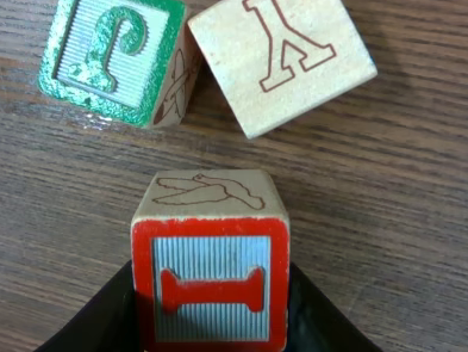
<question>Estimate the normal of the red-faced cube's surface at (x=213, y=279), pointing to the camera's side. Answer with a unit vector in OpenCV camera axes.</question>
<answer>[0.01, 0.22, -0.97]</answer>
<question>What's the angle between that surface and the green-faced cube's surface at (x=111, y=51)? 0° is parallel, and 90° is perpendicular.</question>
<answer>8 degrees</answer>
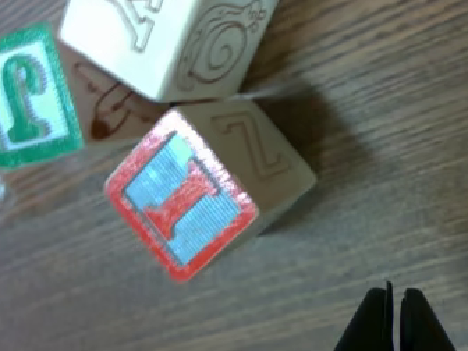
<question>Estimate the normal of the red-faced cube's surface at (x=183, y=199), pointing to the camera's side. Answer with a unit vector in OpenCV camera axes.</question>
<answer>[-0.49, 0.21, -0.85]</answer>
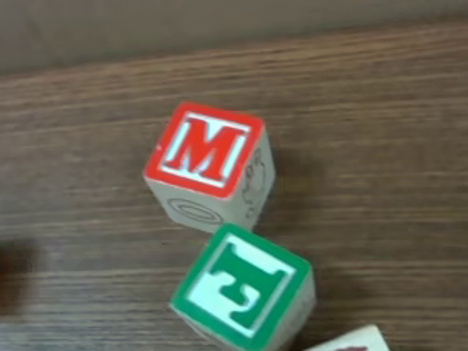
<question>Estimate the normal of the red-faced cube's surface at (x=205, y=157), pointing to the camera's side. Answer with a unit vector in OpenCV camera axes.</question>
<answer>[-0.19, -0.51, -0.84]</answer>
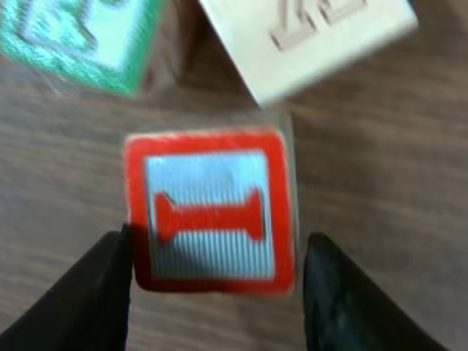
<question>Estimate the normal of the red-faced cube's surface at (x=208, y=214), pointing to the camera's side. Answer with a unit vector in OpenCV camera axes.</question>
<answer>[-0.13, 0.24, -0.96]</answer>
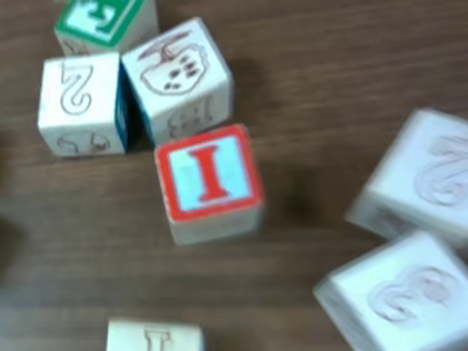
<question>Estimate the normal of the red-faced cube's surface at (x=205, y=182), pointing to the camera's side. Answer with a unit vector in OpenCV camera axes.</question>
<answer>[0.00, -0.35, -0.94]</answer>
